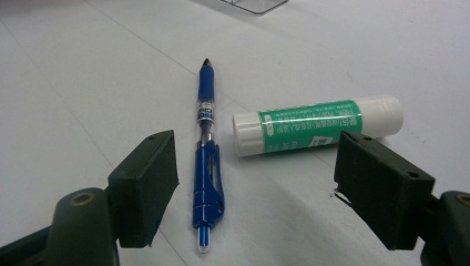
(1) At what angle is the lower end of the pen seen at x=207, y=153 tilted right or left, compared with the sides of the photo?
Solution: right by 1 degree
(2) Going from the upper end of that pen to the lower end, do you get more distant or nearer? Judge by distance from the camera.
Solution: nearer
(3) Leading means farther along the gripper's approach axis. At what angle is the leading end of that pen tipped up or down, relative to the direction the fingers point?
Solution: up by 35 degrees
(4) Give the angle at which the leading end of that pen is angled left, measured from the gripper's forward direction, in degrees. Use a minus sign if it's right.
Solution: 6
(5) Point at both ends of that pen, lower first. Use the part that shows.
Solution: x=209, y=252 and x=206, y=59
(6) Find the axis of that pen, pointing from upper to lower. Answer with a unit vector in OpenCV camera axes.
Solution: (0.08, 0.79, -0.60)
